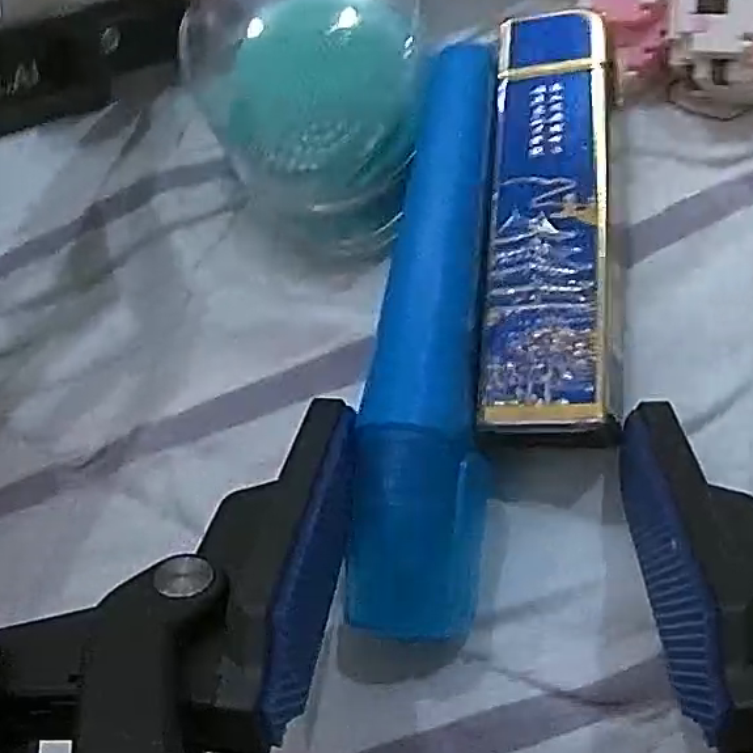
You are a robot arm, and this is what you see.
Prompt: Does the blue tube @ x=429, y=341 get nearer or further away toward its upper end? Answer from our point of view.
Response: further away

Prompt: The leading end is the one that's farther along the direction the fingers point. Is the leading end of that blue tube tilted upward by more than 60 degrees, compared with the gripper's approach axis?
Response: no

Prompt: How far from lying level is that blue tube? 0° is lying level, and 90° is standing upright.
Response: 1 degree

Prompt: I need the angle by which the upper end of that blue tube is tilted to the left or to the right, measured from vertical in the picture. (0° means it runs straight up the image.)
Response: right by 6 degrees

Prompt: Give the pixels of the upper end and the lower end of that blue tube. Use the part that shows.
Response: x=465, y=43 and x=398, y=639

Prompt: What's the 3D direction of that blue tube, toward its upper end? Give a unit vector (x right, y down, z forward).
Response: [0.13, -0.93, 0.34]

